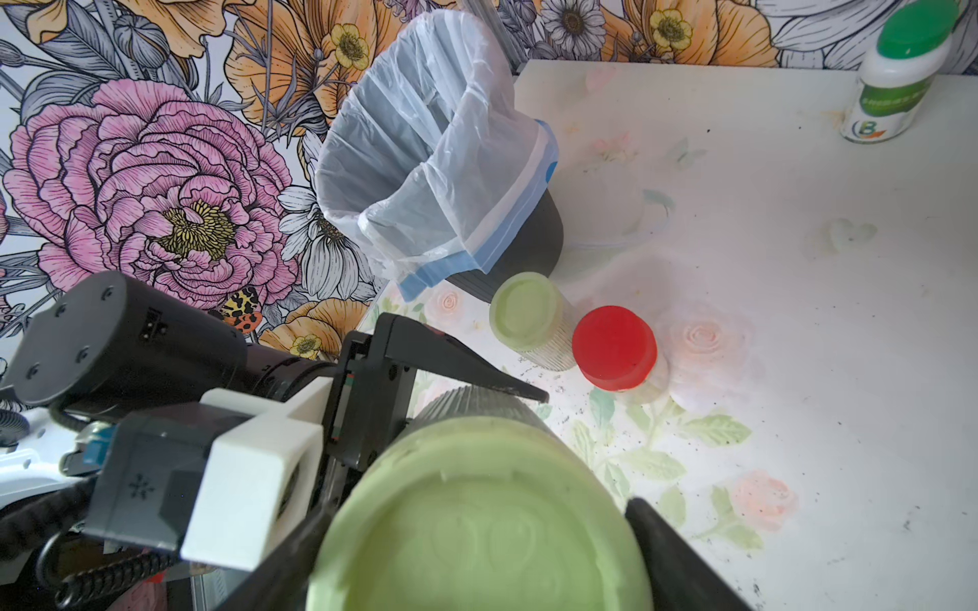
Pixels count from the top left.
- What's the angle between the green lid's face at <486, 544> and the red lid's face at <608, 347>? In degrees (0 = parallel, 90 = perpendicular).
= 33 deg
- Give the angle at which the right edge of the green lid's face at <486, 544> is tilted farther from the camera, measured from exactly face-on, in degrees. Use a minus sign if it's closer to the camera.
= -3
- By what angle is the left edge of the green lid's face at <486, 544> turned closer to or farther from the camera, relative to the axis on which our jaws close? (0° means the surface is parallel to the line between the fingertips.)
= 3 deg farther
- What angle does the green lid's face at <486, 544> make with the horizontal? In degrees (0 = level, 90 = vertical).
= 36 deg
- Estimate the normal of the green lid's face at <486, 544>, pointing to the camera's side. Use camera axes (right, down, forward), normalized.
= x=-0.03, y=0.00, z=-1.00
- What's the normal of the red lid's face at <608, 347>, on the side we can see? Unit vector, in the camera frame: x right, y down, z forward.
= x=-0.49, y=-0.28, z=-0.83
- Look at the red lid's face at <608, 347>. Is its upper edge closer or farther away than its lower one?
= Farther away
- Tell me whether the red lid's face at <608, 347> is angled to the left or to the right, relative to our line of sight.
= Left
